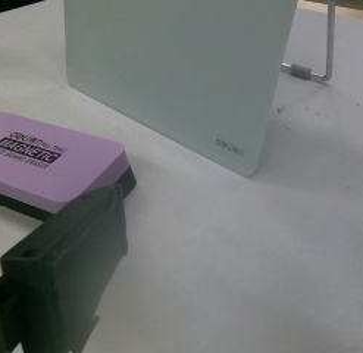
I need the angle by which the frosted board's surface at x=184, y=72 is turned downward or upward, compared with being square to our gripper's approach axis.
Downward by 1°
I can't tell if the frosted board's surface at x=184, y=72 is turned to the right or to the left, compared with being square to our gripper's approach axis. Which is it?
To the left
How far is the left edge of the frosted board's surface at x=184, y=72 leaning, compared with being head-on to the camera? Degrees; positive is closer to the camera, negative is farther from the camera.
-45
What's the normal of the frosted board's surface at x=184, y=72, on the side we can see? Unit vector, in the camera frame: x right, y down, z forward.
[-0.71, 0.27, -0.66]
